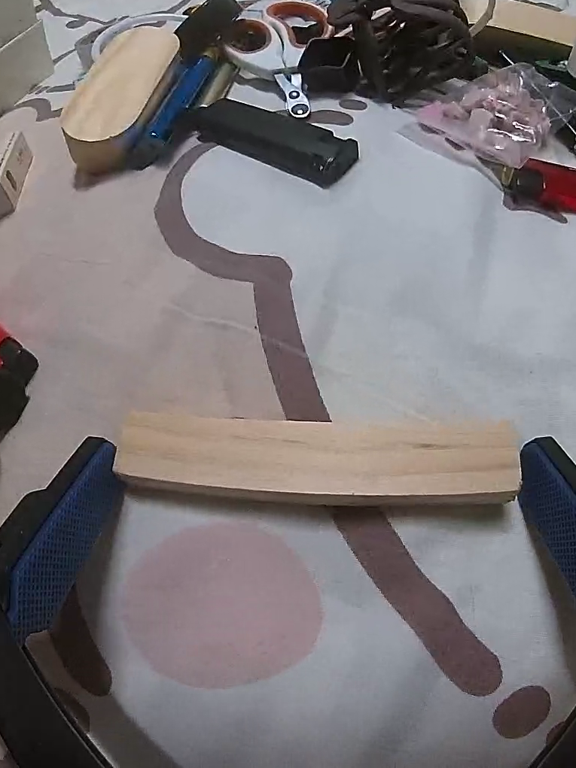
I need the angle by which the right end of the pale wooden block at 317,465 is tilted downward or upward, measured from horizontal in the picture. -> 3 degrees down.
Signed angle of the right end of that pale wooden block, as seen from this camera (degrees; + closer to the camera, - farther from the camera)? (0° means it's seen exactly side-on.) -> 7
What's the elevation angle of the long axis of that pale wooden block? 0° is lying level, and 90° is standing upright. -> 1 degree.
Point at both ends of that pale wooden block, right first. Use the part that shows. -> 520,464 and 115,445
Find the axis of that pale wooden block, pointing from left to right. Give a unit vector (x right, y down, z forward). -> (0.99, 0.03, -0.16)
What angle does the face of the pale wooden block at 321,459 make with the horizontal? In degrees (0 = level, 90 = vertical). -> 1 degree.
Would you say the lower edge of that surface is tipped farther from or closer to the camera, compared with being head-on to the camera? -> Closer.
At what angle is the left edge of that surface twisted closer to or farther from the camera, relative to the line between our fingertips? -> 4 degrees farther.
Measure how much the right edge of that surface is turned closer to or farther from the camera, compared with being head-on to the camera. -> 4 degrees closer.
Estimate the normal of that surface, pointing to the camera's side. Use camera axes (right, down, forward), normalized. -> (-0.13, -0.46, -0.88)
